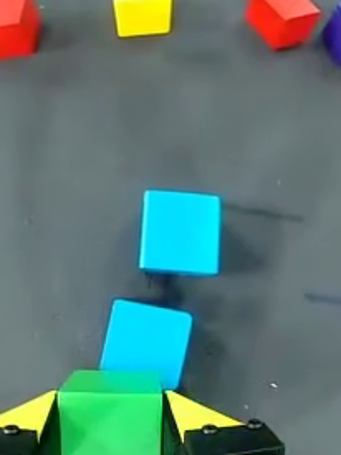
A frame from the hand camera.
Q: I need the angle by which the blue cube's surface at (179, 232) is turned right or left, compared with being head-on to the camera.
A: Right by 6°.
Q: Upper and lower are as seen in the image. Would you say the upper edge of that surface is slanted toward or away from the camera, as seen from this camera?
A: Away.
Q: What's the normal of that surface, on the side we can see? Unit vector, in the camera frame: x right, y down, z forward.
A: (0.07, -0.18, -0.98)
